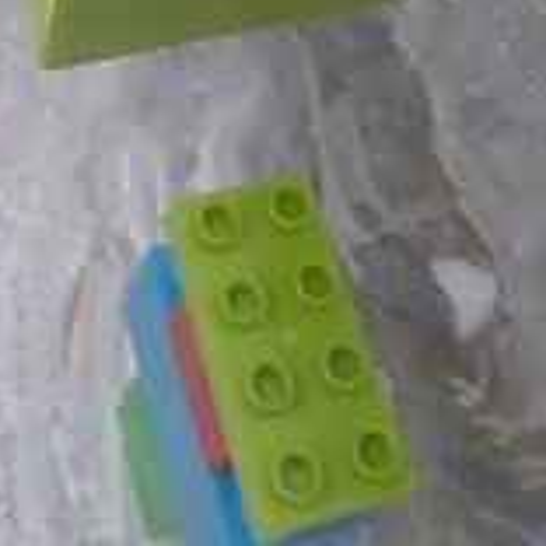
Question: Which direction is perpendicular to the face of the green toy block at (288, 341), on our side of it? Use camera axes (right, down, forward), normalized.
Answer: x=0.22, y=-0.32, z=-0.92

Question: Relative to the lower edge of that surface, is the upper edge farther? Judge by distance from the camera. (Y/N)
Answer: Y

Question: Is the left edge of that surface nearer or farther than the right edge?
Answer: Nearer.

